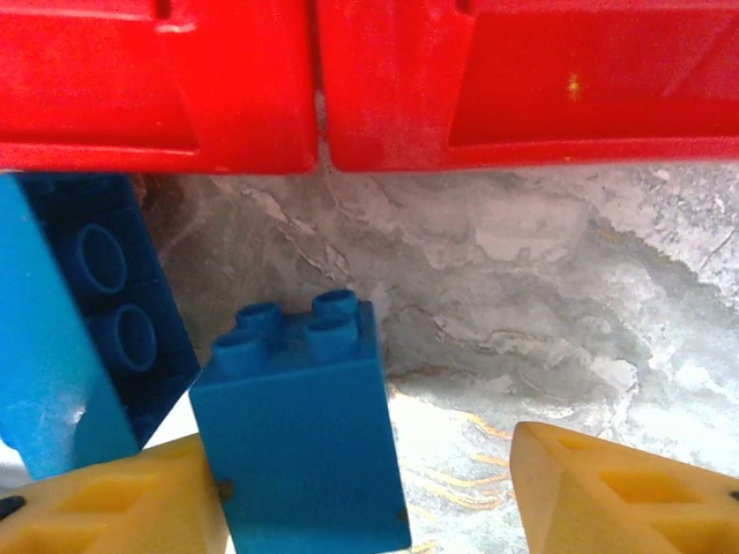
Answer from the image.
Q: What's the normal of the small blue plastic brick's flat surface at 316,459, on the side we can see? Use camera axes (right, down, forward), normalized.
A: [0.03, 0.25, -0.97]
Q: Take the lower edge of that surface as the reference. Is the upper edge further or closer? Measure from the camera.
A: closer
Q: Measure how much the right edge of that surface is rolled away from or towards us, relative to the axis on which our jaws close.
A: 2 degrees away
